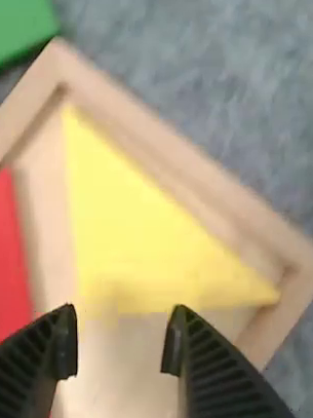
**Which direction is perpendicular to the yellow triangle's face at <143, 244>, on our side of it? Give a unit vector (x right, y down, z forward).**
[0.22, -0.01, -0.98]

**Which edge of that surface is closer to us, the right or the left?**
Left

